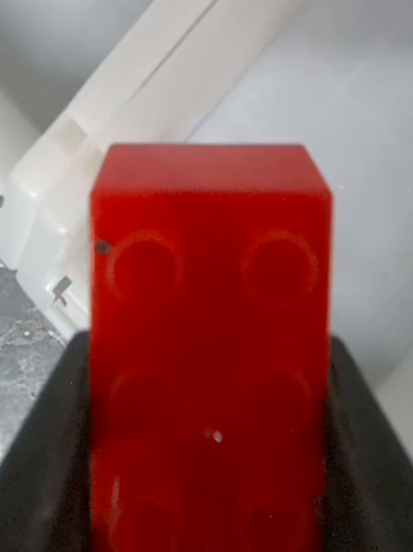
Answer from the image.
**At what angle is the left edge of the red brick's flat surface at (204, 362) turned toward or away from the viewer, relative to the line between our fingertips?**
Away from the viewer by 1 degree

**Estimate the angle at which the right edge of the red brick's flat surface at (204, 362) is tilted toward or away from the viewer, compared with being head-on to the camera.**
Toward the viewer by 1 degree

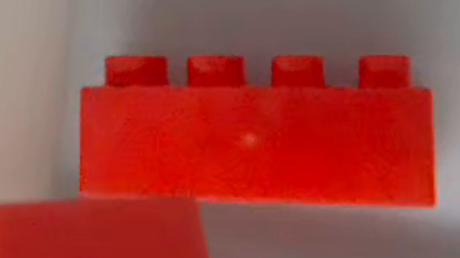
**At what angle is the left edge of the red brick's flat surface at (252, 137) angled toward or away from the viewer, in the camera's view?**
Away from the viewer by 4 degrees

